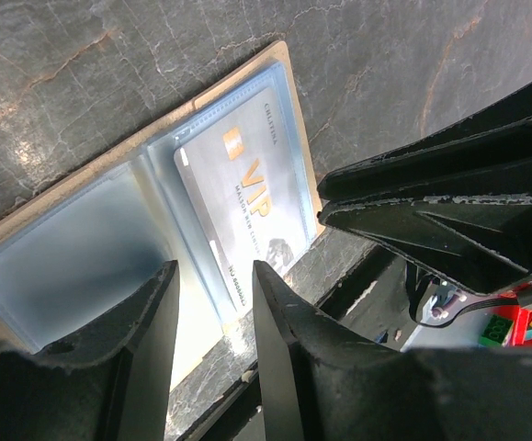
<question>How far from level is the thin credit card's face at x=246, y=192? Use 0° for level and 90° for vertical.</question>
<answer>2°.</answer>
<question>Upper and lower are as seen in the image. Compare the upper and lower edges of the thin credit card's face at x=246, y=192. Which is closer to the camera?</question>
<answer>Upper.</answer>
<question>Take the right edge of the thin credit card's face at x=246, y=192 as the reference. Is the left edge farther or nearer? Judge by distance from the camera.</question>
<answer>Nearer.</answer>
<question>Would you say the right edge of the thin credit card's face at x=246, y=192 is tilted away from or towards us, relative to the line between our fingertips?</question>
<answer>Away.</answer>
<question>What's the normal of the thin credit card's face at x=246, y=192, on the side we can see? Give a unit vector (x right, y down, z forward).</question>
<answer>[0.75, 0.20, -0.63]</answer>
